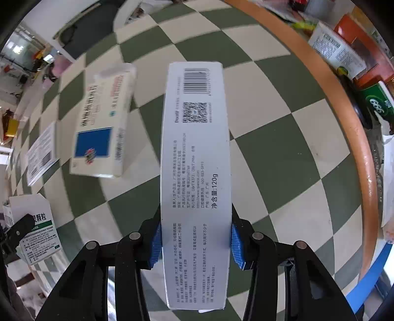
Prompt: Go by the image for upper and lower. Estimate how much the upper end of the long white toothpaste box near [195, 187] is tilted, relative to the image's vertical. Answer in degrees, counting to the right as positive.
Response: 0

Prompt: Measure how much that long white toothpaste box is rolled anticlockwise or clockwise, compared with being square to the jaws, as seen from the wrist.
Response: 0 deg

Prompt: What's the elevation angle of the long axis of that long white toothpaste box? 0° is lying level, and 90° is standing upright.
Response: 3 deg

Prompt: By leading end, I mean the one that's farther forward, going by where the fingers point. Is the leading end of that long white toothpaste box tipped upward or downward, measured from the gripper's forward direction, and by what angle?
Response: upward by 67 deg

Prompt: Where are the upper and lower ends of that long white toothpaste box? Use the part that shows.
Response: [195, 61] and [195, 312]

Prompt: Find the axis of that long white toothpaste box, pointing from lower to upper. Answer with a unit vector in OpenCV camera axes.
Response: x=0.00, y=-0.98, z=0.19

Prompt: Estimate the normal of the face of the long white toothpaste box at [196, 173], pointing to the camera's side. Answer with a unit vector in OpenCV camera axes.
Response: x=-0.01, y=-0.17, z=-0.98

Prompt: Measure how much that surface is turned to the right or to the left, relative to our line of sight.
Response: 0 deg

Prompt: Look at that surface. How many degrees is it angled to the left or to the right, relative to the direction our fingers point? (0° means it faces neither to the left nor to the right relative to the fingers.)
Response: to the left by 1 deg

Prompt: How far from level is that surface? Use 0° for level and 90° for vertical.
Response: 5 deg

